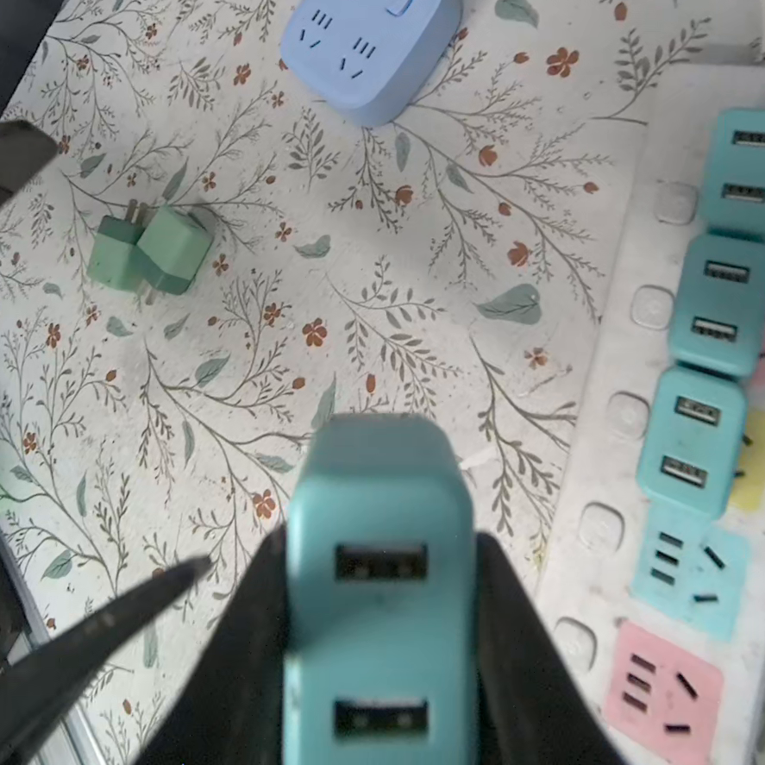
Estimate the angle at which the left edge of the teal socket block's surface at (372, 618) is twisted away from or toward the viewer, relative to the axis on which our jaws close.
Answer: 1 degree away from the viewer.
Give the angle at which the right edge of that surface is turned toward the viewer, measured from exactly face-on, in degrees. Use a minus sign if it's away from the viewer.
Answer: 1
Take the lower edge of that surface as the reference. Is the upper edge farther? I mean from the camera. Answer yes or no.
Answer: No.
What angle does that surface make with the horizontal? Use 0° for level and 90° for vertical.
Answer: 30 degrees.
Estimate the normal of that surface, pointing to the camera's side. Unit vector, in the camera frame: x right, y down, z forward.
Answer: (0.00, 0.12, -0.99)
